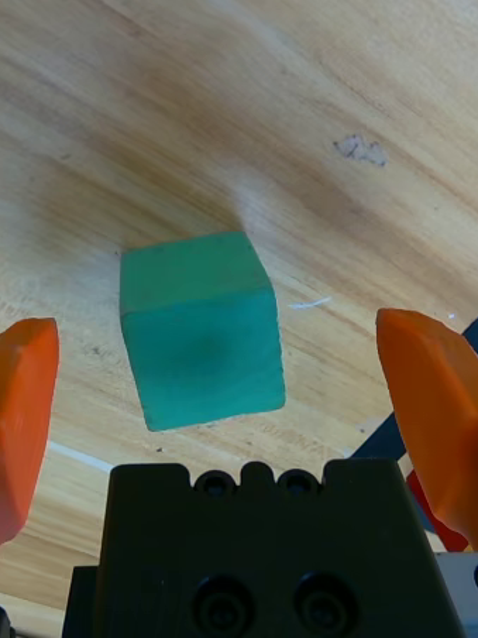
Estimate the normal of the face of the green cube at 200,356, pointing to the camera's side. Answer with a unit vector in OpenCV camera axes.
(0.17, 0.49, -0.86)
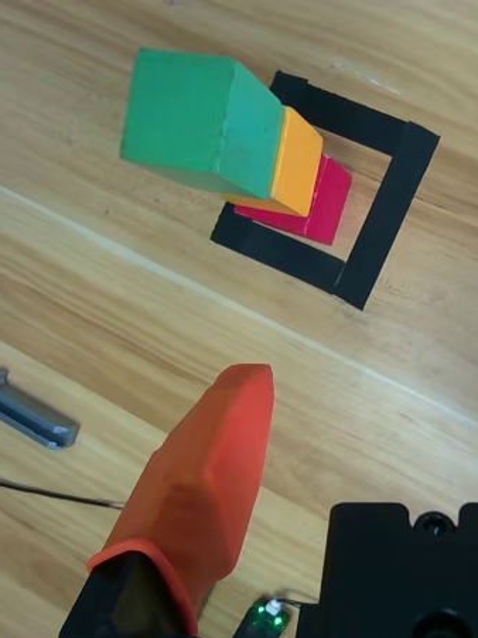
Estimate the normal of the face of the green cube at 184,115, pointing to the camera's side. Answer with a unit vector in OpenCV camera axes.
(-0.48, -0.01, -0.88)
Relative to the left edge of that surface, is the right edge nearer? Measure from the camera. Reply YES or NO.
YES
